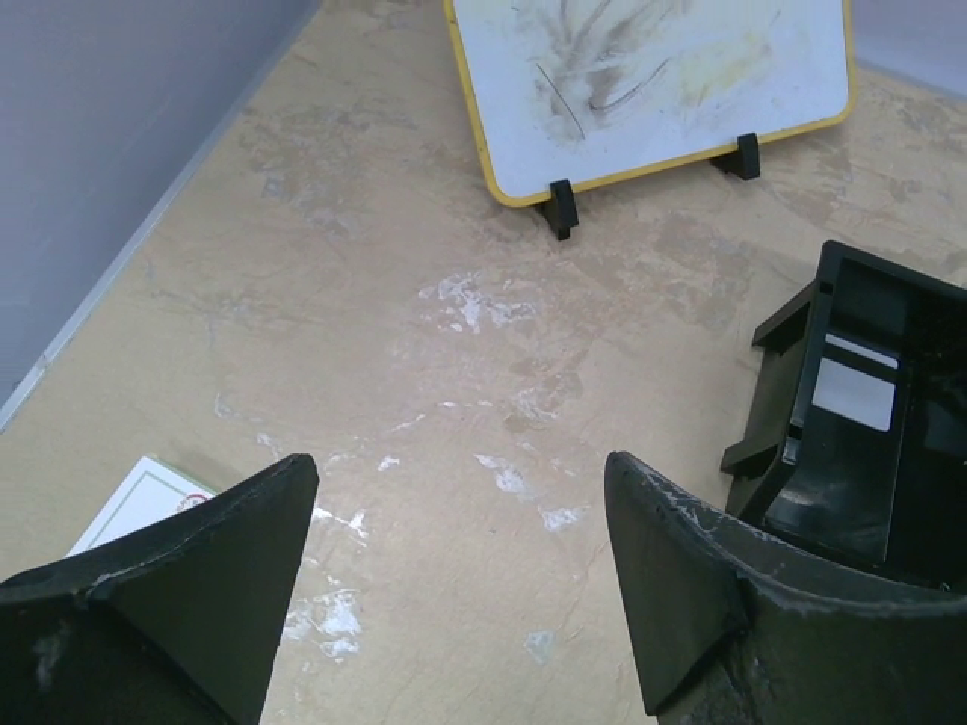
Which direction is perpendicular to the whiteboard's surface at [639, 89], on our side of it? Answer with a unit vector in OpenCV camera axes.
x=0.24, y=0.15, z=-0.96

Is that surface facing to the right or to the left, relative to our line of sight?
to the right

